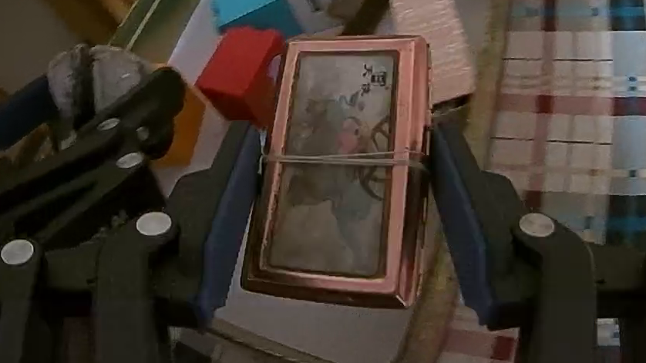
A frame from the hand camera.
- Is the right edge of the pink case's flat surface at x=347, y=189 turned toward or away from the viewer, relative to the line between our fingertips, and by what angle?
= 7° toward the viewer
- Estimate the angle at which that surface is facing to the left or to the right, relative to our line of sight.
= 6° to the left
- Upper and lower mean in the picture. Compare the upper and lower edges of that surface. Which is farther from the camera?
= the upper edge
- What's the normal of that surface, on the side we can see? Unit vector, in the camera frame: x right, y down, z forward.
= (-0.15, -0.29, -0.95)
